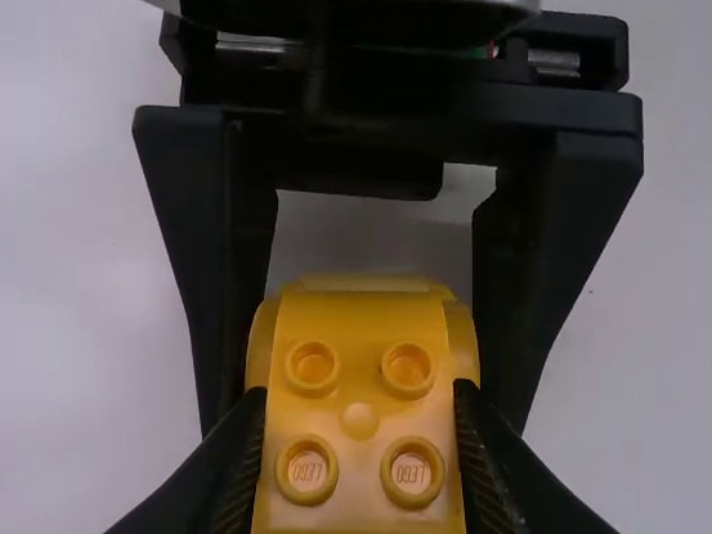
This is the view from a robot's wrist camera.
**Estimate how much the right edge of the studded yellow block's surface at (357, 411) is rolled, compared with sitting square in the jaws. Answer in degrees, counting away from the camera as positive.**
2

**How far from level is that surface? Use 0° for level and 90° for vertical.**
4°

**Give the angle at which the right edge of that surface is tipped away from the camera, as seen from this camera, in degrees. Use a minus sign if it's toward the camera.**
2

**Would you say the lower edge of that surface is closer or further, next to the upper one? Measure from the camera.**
closer

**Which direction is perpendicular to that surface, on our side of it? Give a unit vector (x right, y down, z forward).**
(0.03, -0.53, -0.85)

